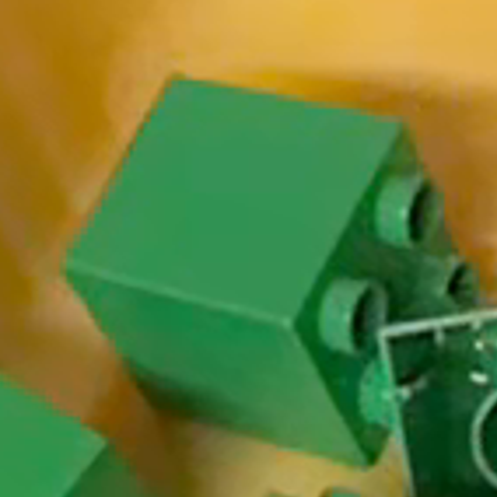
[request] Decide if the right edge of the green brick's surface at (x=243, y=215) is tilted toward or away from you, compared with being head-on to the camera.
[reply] Toward
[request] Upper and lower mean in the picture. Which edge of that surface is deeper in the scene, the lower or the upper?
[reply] Upper
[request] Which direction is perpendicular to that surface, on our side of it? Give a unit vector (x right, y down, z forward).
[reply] (-0.38, -0.59, -0.71)
